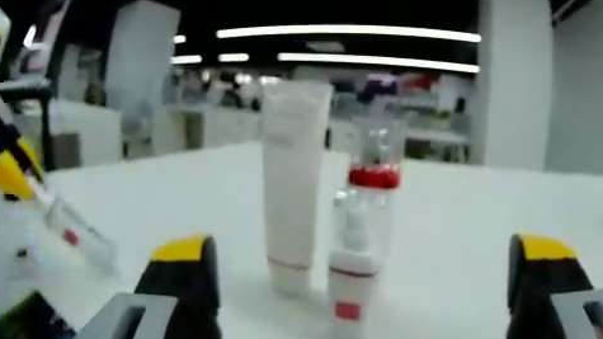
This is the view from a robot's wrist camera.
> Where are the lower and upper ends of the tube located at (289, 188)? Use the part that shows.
(290, 295) and (296, 81)
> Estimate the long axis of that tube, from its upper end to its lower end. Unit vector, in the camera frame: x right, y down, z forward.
[-0.06, 0.98, 0.19]
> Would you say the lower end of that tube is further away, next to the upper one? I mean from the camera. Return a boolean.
true
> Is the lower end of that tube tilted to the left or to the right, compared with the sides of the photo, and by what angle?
left by 2 degrees
